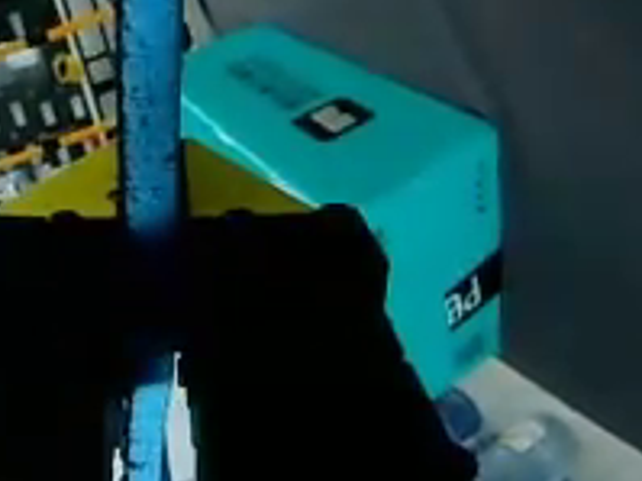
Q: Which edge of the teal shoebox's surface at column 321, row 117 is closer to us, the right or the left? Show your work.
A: Normal (right, down, forward): (-0.16, -0.74, -0.65)
Result: Right
